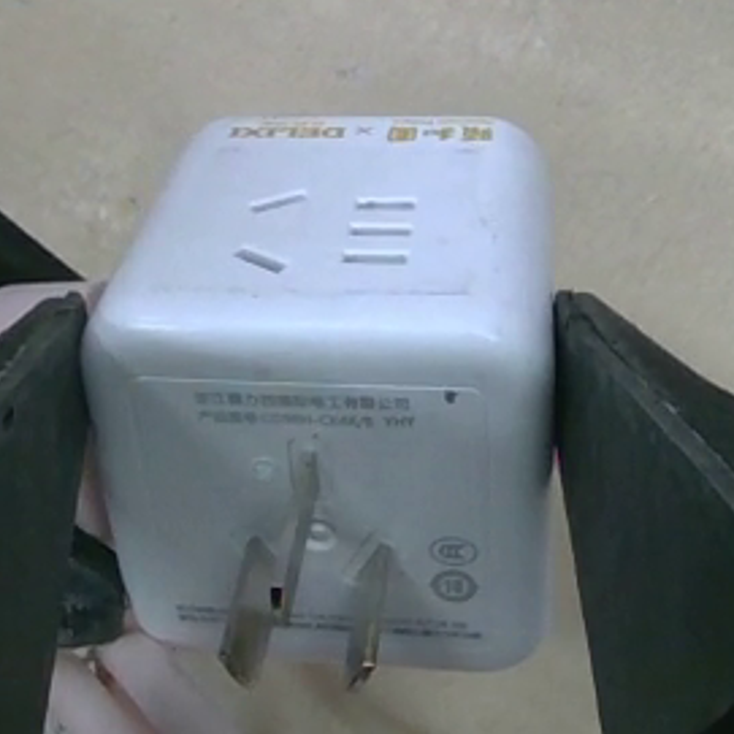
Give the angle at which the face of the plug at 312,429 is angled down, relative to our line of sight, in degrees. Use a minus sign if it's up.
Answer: 35
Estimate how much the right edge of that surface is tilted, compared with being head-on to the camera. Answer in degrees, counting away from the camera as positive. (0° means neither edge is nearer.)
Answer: -8
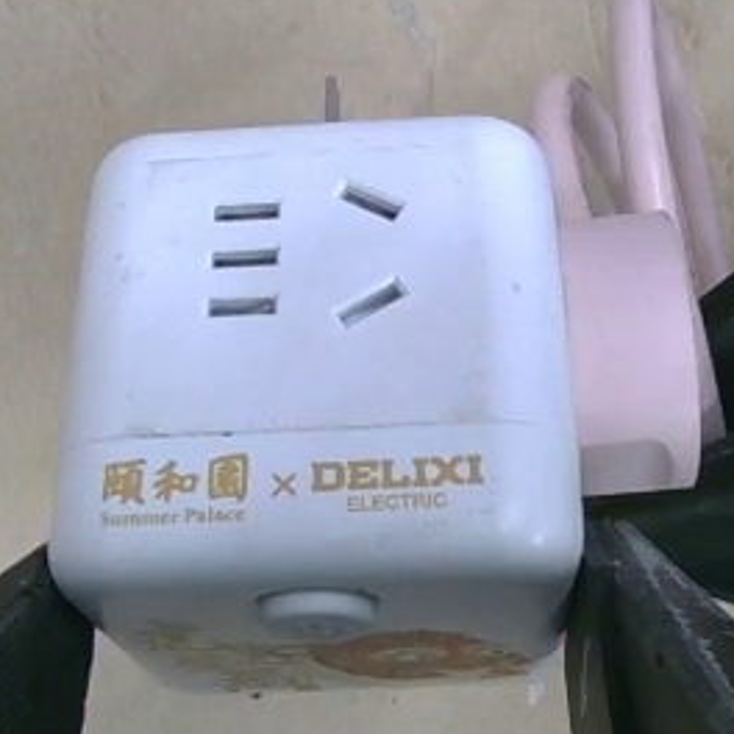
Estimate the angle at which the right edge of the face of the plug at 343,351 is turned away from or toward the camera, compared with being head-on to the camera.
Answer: 5 degrees toward
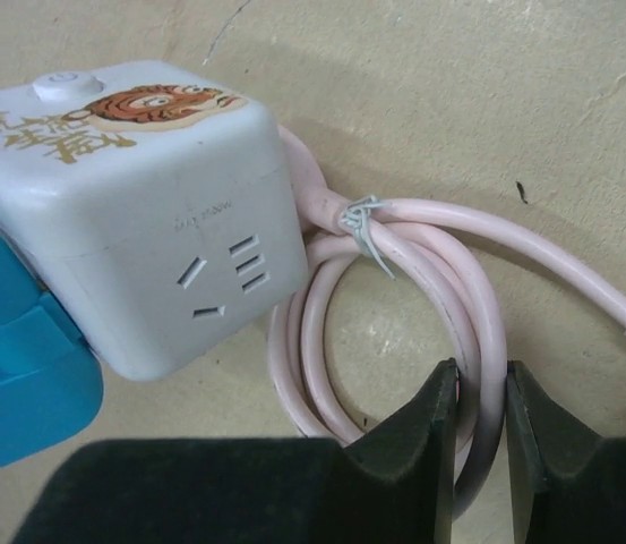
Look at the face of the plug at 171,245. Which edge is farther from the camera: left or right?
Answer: Right
